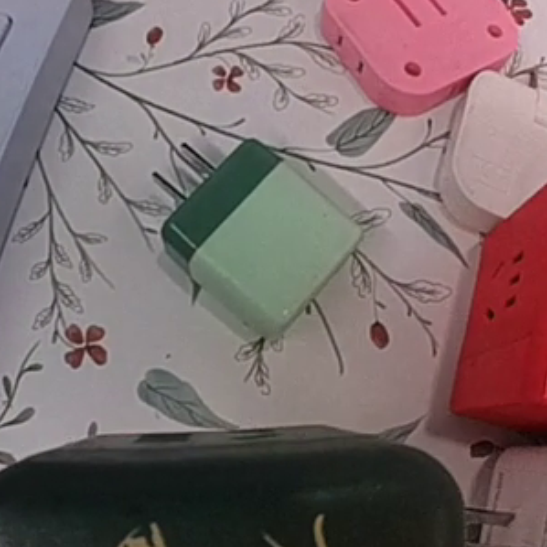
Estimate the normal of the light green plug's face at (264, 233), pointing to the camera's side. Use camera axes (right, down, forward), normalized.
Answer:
(0.10, -0.22, -0.97)
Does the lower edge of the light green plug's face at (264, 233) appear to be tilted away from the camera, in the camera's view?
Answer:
Nope.
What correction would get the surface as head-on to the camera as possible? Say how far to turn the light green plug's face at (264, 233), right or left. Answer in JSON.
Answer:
{"turn": "left", "degrees": 5}
